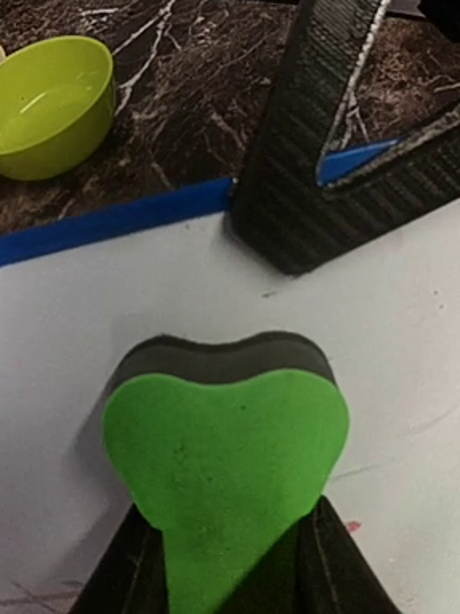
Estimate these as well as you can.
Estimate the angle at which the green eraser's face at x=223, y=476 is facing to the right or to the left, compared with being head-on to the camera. to the left by 1 degree
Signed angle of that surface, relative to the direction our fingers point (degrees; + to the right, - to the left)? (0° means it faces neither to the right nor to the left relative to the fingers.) -1
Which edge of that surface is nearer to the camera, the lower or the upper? the upper edge
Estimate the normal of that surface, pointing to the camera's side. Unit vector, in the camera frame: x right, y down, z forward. (-0.01, 0.16, -0.99)
